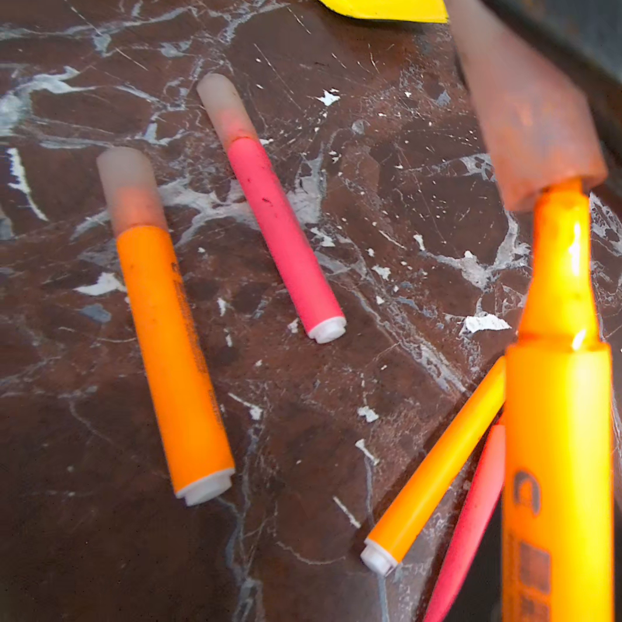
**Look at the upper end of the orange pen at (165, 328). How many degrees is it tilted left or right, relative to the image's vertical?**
14 degrees left

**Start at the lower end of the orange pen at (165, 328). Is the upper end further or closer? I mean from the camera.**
Further

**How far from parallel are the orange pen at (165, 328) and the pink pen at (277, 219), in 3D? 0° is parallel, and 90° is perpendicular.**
6 degrees

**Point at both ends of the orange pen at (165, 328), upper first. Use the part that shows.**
(119, 147) and (208, 499)

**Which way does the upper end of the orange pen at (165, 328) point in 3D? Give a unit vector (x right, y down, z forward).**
(-0.29, -0.89, 0.36)

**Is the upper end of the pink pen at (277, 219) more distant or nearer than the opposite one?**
More distant

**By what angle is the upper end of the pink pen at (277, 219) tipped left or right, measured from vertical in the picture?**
25 degrees left

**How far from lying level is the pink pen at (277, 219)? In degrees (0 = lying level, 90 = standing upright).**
0 degrees

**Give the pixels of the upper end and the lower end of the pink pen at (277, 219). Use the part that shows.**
(208, 73) and (333, 339)

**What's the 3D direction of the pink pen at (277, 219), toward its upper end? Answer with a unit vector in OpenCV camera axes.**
(-0.38, -0.86, 0.33)

